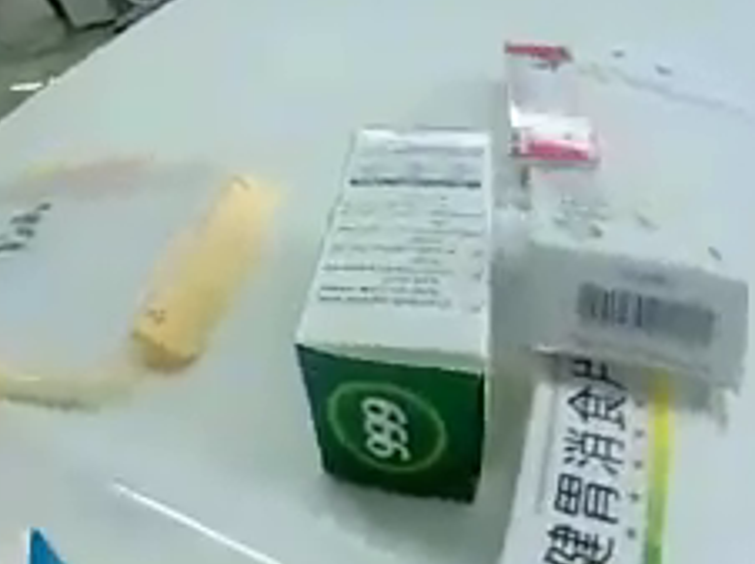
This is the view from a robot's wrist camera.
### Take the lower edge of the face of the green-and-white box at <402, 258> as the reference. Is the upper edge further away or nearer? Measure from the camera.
Further away.

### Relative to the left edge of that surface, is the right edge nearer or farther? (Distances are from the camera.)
Nearer.

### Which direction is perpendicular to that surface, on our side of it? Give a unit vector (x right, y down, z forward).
[-0.12, -0.79, -0.60]

